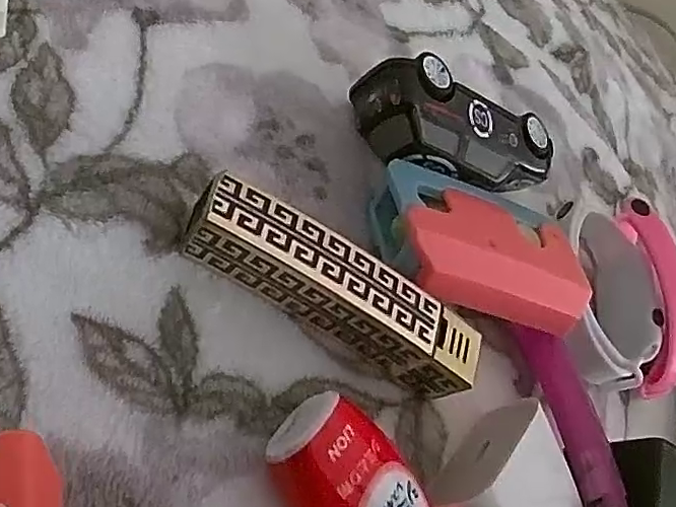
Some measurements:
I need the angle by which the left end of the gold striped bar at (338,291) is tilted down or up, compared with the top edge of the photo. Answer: Up by 33 deg.
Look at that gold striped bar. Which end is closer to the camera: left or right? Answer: Left.
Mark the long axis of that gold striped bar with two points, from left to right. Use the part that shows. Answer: (196,207) and (472,386)
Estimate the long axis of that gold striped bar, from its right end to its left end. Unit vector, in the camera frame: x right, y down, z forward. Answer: (-0.82, -0.48, -0.32)
